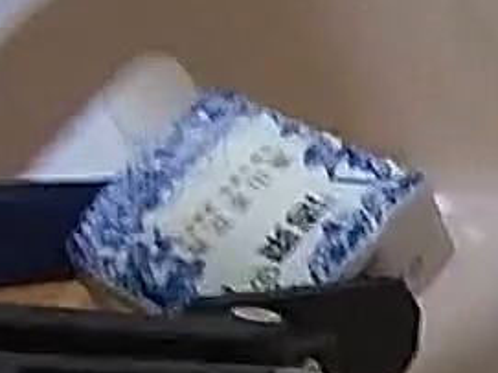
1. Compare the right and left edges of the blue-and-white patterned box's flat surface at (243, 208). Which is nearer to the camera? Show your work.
Normal (right, down, forward): (-0.30, -0.72, -0.62)
Result: right
